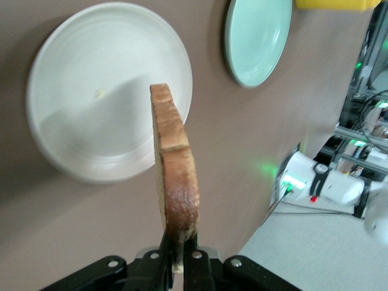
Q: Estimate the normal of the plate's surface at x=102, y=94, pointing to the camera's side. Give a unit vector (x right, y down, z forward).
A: [0.71, 0.34, -0.61]
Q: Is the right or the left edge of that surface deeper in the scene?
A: right
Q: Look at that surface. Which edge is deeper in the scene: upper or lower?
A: lower
